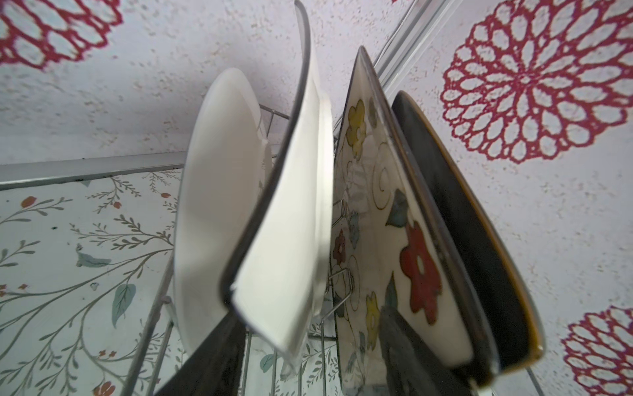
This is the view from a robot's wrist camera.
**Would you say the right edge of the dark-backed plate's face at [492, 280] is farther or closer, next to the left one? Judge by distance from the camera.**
Closer

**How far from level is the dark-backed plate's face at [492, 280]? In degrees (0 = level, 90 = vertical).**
73 degrees

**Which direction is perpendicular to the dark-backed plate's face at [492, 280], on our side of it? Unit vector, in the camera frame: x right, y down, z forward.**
x=-0.98, y=-0.13, z=-0.13

